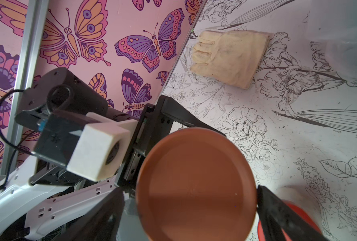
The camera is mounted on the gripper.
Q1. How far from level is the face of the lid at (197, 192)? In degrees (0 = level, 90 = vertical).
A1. 36°.

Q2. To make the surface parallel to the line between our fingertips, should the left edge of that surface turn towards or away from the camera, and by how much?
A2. Turn it towards the camera by 4°.

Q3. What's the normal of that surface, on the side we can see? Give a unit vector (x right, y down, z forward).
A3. x=-0.15, y=-0.09, z=-0.98

